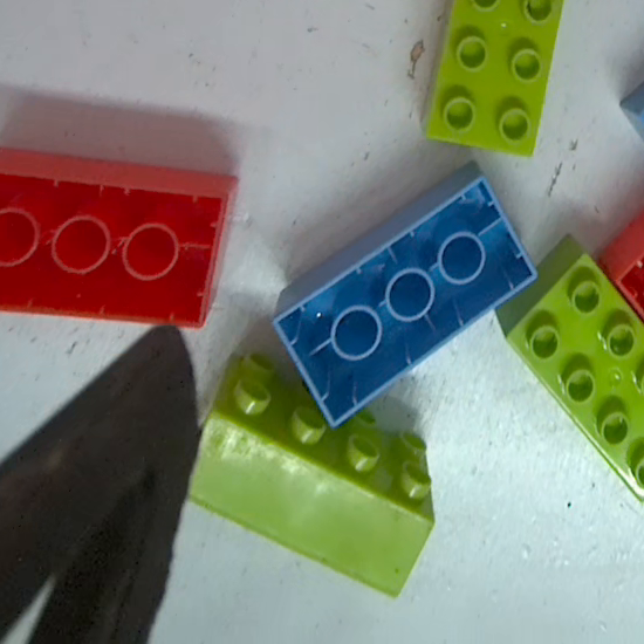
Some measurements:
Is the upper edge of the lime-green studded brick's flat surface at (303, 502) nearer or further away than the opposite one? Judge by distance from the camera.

nearer

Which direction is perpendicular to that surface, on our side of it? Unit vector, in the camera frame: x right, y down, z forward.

(-0.05, 0.36, -0.93)

